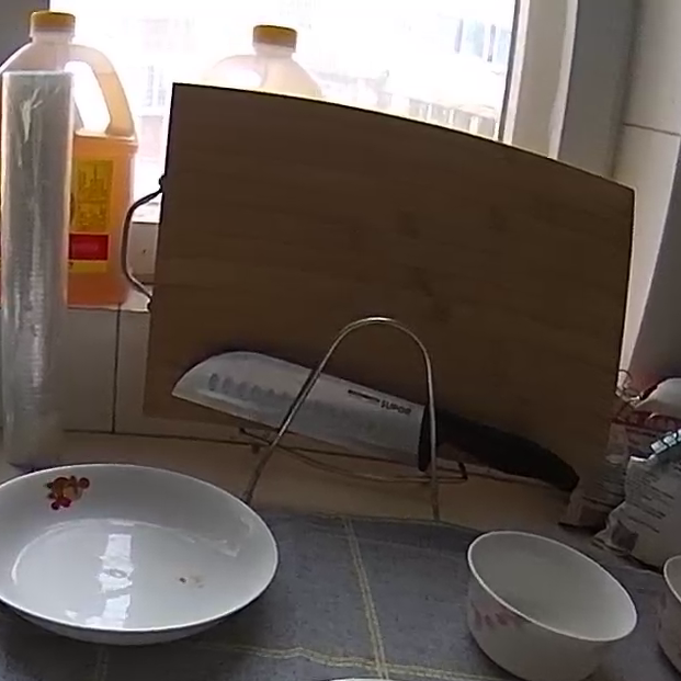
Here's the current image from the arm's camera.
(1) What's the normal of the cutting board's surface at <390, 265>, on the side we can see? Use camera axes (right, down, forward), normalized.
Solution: (0.20, -0.03, -0.98)
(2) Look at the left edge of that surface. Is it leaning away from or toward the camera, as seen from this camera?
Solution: Toward the camera.
